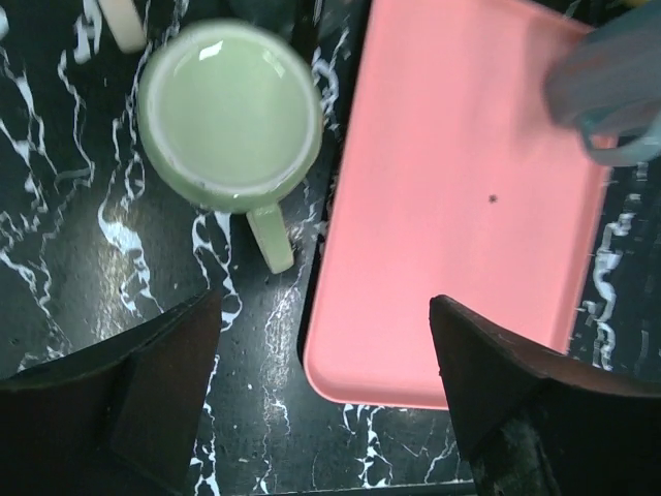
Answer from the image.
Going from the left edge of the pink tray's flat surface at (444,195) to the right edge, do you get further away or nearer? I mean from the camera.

further away

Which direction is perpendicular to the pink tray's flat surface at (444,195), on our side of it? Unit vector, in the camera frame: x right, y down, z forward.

[0.27, 0.09, -0.96]

